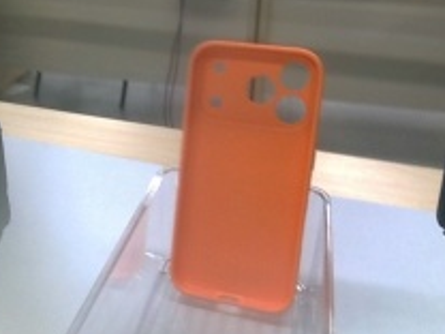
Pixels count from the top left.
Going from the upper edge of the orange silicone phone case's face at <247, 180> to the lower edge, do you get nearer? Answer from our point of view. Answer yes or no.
no
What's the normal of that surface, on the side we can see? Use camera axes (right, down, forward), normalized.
x=-0.15, y=0.20, z=-0.97
